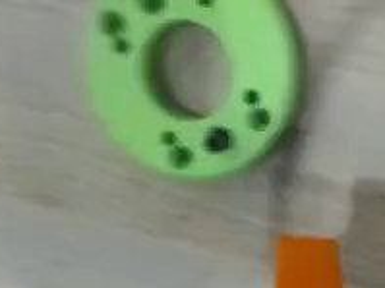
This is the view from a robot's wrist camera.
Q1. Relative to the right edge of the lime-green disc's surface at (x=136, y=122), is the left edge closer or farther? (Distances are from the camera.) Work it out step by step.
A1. Normal (right, down, forward): x=-0.31, y=0.14, z=-0.94
Result: farther

